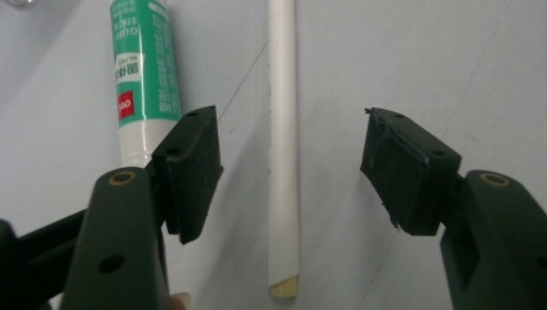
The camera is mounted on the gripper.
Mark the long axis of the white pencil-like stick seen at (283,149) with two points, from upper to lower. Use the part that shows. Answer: (282,0) and (284,296)
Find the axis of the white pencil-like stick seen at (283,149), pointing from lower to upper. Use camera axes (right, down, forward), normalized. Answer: x=0.00, y=-0.99, z=0.17
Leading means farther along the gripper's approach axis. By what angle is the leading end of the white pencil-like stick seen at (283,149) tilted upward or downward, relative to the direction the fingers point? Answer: Upward by 63°
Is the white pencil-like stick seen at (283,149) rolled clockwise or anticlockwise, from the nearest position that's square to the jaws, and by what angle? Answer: 0°
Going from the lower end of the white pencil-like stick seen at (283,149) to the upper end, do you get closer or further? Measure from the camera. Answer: Further
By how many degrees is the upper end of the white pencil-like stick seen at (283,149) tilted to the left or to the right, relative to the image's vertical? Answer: 0°
